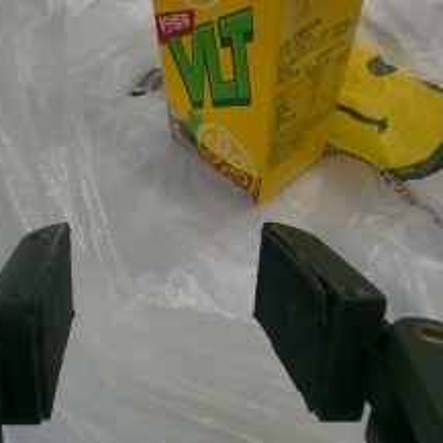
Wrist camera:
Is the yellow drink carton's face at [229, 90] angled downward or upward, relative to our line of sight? downward
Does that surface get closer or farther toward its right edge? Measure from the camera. closer
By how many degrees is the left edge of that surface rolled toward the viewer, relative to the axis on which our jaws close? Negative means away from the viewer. -53
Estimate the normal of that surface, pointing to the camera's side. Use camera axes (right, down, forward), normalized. x=-0.74, y=0.54, z=-0.41
